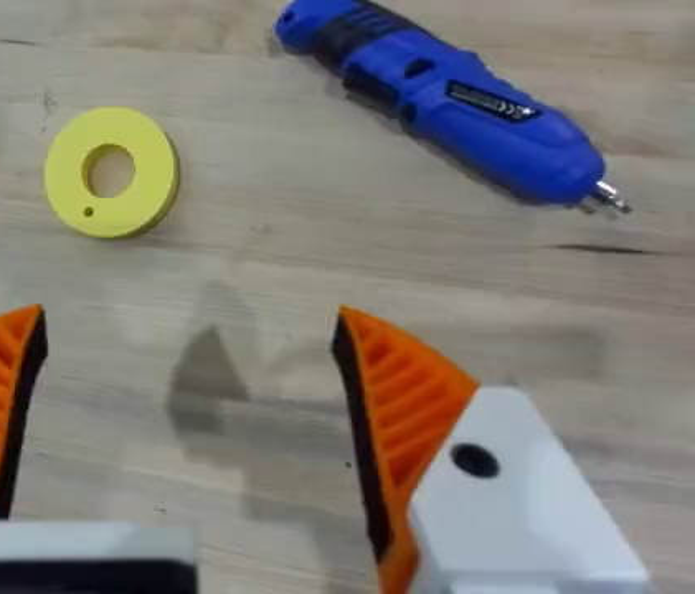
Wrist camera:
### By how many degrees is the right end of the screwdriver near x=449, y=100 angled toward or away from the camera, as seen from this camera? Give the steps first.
Ends: right x=628, y=212; left x=289, y=0
Axis, left to right (right, down, forward): (0.79, 0.61, -0.01)
Result: Toward the camera by 4°.

